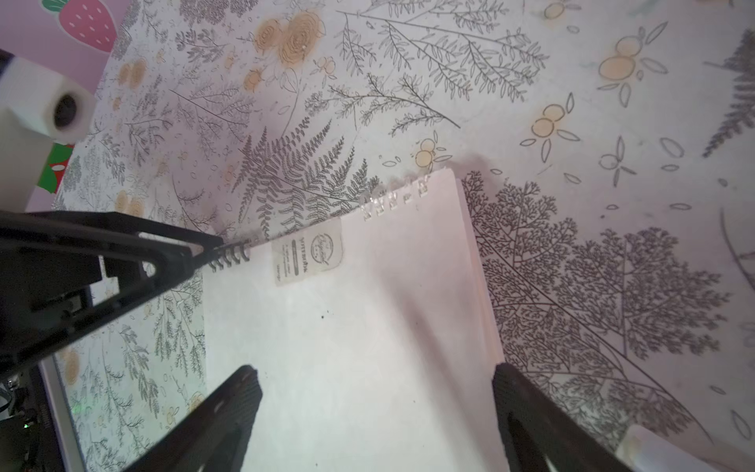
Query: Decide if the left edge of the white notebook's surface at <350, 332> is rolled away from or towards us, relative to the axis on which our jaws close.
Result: away
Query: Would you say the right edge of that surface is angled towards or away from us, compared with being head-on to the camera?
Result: towards
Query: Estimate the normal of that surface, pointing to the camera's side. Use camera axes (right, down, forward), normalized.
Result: (-0.44, -0.17, -0.88)
